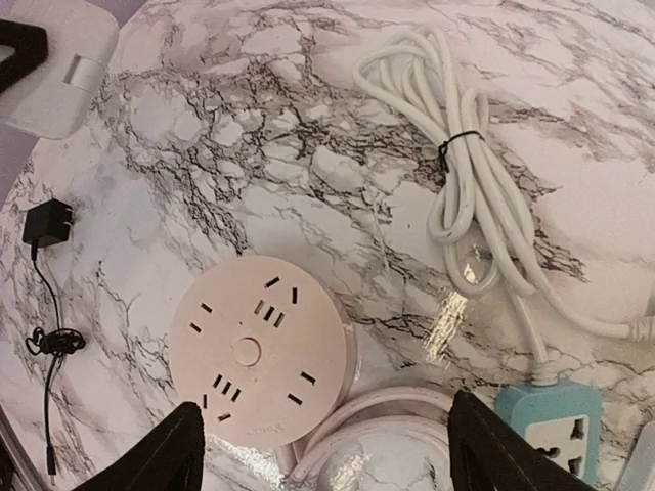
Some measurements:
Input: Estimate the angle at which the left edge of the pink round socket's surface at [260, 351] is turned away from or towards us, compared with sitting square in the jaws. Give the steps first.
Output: Normal (right, down, forward): x=-0.22, y=-0.27, z=-0.94
Line between the fingertips: x=1.00, y=-0.01, z=0.02
Result: away by 14 degrees
